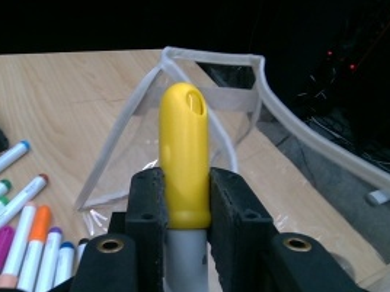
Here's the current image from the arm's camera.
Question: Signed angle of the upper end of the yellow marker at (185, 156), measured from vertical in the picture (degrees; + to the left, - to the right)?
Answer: 3

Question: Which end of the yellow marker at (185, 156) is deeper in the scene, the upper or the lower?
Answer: Upper.

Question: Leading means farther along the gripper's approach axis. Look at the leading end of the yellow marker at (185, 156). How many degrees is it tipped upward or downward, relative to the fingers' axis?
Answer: 60 deg up.

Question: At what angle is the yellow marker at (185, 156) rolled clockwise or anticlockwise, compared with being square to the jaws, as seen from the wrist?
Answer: 2 deg anticlockwise.

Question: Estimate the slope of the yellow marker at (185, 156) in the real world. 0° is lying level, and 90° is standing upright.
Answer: 29 deg.

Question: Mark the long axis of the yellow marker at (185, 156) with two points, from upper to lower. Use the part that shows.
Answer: (181, 83) and (189, 229)

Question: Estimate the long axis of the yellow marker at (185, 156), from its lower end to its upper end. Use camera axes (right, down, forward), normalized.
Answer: [-0.06, -0.96, 0.29]

